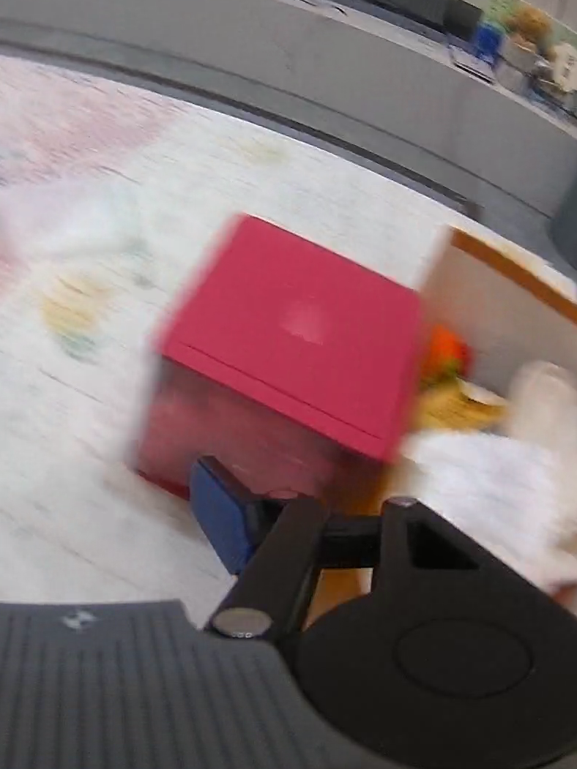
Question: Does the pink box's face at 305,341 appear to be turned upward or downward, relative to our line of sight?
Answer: Up

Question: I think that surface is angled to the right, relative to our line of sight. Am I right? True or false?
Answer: True

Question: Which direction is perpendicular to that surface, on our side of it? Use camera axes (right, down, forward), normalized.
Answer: x=0.31, y=-0.56, z=-0.77

